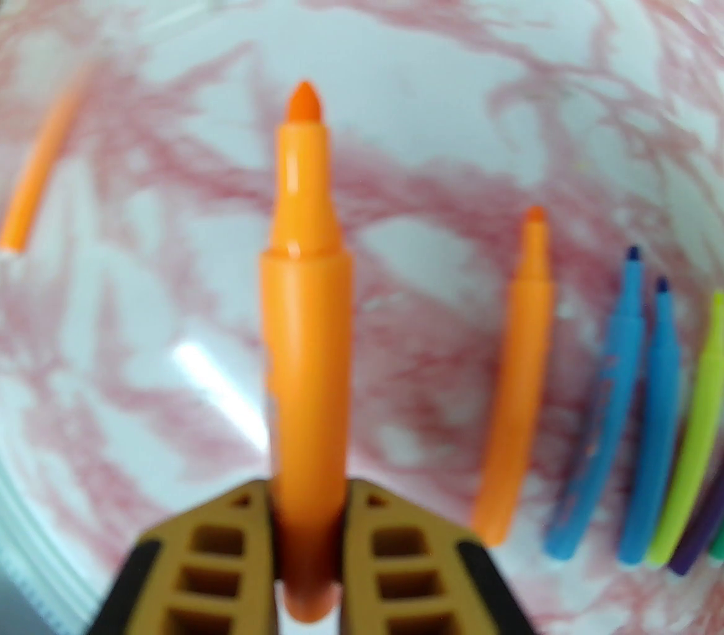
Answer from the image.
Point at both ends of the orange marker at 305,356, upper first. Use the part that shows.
302,82 and 311,621

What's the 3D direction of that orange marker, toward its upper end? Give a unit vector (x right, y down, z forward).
(0.01, -0.97, -0.22)

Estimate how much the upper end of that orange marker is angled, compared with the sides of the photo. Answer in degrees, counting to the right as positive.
-1

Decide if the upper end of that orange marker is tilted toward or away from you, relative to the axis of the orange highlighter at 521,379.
toward

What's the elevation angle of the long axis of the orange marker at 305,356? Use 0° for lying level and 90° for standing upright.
12 degrees

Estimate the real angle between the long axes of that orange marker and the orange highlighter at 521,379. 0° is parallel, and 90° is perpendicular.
14 degrees

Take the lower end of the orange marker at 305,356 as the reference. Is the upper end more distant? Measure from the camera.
no

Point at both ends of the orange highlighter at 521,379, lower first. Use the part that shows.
480,544 and 535,206

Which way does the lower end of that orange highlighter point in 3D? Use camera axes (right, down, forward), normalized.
(-0.12, 0.99, 0.01)

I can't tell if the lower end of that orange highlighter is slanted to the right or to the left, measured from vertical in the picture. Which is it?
left

